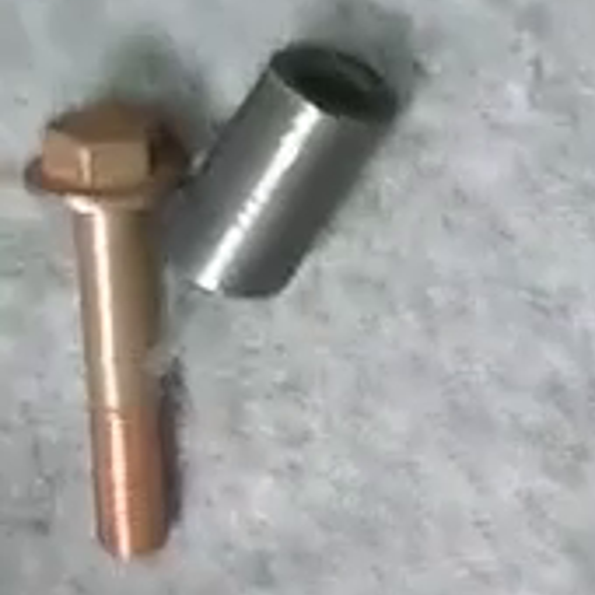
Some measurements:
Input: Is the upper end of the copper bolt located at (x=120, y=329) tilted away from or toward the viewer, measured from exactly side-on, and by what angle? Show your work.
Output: Ends: upper (x=103, y=103); lower (x=137, y=557)
Axis, lower to upper (right, down, forward): (-0.02, -0.84, -0.54)
Result: 34 deg toward
